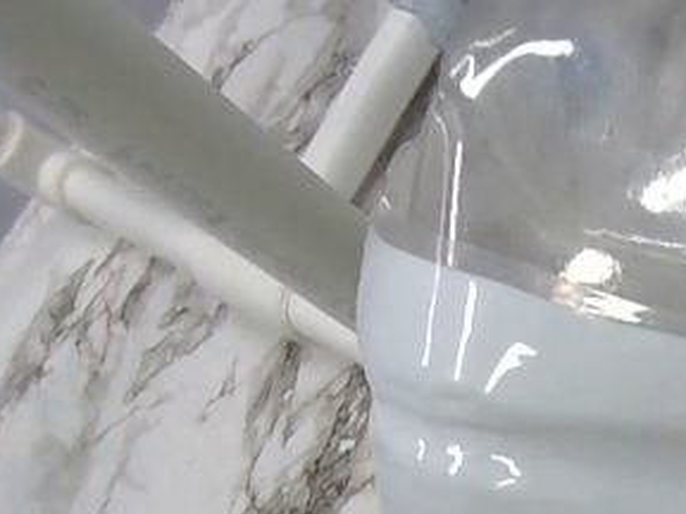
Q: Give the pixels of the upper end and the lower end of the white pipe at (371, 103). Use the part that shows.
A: (420, 22) and (324, 181)
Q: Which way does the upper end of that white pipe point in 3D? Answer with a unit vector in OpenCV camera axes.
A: (0.53, -0.84, 0.10)
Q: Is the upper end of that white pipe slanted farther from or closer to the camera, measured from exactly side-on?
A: farther
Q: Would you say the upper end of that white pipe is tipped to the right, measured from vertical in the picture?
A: yes
